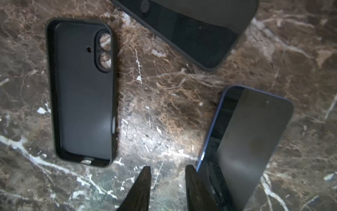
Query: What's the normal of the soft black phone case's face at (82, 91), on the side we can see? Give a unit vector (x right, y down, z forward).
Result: (-0.05, 0.20, -0.98)
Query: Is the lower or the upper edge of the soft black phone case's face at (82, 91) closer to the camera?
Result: the upper edge
